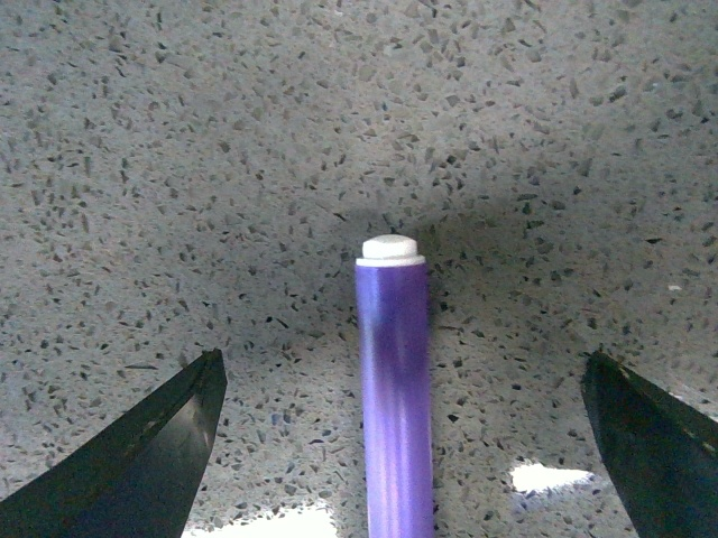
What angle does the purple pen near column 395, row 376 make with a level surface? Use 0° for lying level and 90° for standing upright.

2°

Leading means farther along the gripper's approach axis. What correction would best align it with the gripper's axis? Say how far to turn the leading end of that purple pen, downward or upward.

turn it down by 65°

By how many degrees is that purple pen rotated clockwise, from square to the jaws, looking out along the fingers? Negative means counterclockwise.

-4

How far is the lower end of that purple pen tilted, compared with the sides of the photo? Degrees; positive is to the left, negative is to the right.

-2

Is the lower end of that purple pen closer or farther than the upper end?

farther

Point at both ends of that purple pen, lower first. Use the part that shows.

column 400, row 537 and column 391, row 235

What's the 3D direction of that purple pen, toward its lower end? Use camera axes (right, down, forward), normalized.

(0.04, 1.00, 0.08)

